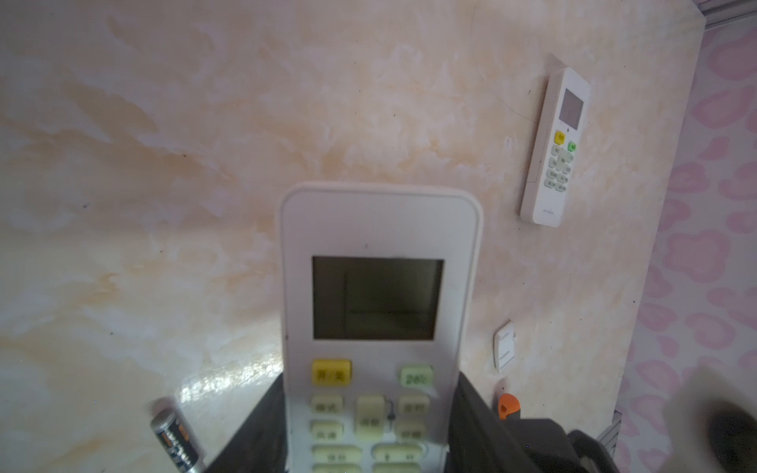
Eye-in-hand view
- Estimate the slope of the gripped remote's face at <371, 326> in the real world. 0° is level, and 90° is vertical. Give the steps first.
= Normal (right, down, forward): x=0.09, y=0.28, z=-0.96
Up: x=0.52, y=0.19, z=-0.83
Result: 26 degrees
